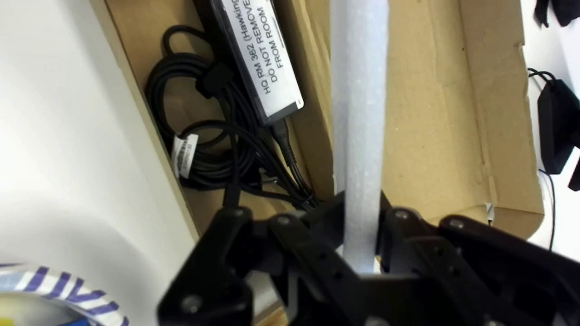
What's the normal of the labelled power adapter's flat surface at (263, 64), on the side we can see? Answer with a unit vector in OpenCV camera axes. [0.19, 0.25, -0.95]
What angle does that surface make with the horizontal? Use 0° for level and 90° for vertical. 26 degrees
